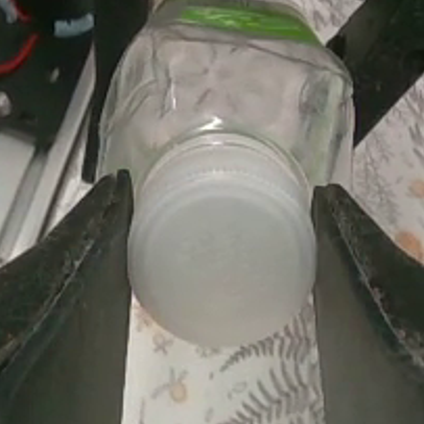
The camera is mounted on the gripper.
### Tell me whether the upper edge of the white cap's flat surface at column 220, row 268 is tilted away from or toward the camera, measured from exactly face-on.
Toward the camera

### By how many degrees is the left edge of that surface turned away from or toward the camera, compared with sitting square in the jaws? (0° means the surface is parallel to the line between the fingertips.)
4 degrees toward the camera

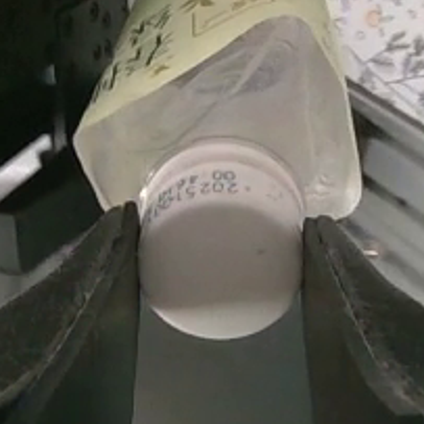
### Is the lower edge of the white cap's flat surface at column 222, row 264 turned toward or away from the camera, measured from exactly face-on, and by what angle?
28 degrees away from the camera

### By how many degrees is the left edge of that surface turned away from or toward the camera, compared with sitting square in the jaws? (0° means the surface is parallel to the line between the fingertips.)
1 degree toward the camera

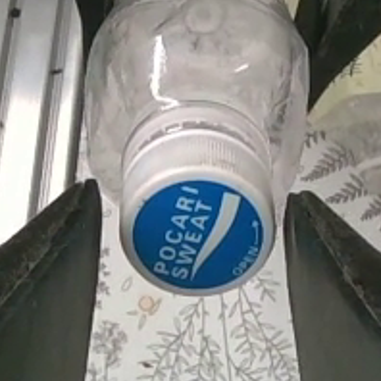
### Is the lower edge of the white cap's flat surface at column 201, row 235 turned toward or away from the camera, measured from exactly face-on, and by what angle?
35 degrees away from the camera

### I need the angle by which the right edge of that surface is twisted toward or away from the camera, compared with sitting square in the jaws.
2 degrees away from the camera

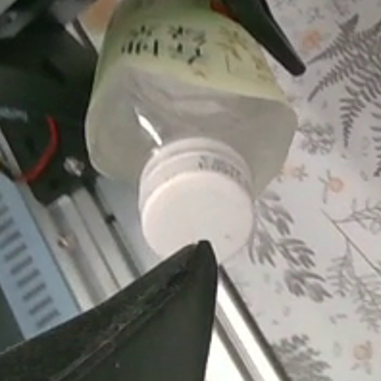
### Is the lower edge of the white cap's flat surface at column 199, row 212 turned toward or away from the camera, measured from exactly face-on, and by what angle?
26 degrees away from the camera

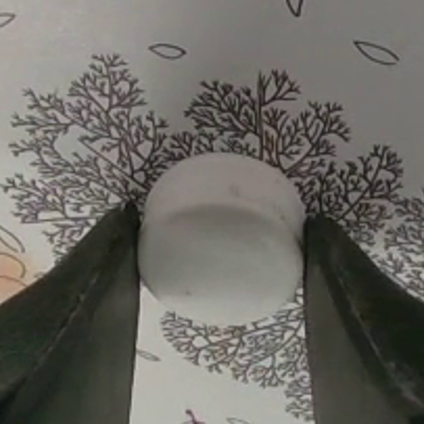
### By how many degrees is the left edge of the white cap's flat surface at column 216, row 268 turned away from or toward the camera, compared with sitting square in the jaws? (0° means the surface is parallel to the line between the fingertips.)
1 degree away from the camera

